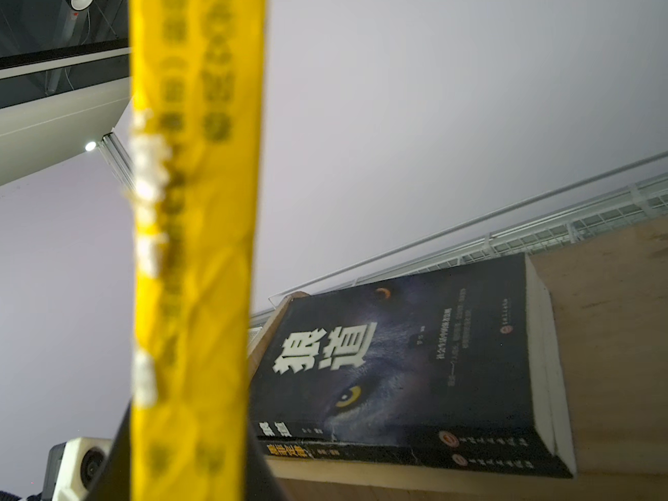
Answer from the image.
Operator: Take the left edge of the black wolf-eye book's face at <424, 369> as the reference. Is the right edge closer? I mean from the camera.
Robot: yes
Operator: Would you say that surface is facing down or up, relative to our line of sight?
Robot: up
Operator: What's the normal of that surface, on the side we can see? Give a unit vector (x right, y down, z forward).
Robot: (-0.54, -0.79, -0.30)
